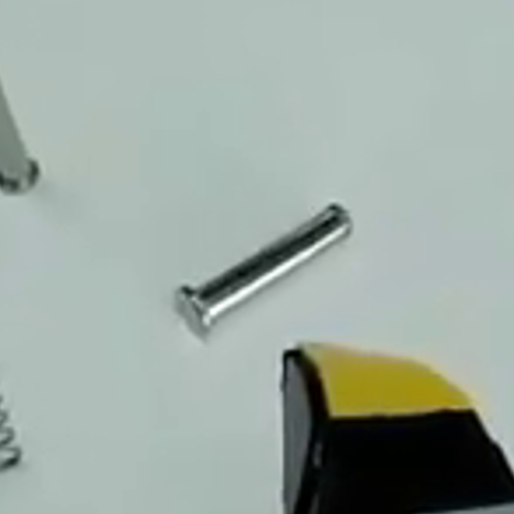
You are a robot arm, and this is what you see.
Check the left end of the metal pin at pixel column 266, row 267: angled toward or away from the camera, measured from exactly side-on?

toward

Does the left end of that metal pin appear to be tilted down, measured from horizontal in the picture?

yes

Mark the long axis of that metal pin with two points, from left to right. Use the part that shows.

column 182, row 317 and column 348, row 215

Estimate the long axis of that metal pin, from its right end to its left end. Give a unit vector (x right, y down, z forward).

(-0.81, 0.47, -0.37)

